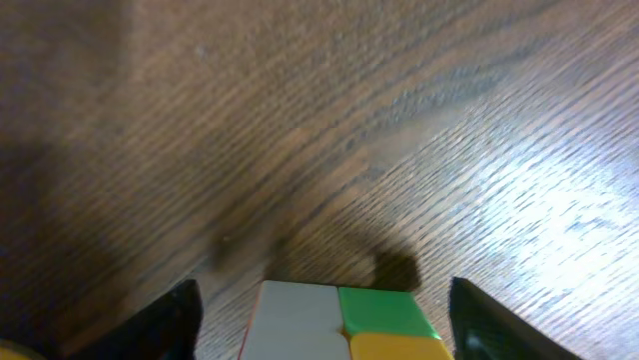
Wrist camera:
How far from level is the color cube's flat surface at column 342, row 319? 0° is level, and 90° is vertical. 89°.
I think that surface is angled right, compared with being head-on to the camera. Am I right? Yes.
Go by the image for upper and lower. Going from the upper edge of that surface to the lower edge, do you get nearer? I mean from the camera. Yes.
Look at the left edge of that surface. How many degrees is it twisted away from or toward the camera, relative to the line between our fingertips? 5° toward the camera.
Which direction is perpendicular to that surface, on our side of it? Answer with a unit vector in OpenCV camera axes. (0.09, -0.99, -0.12)
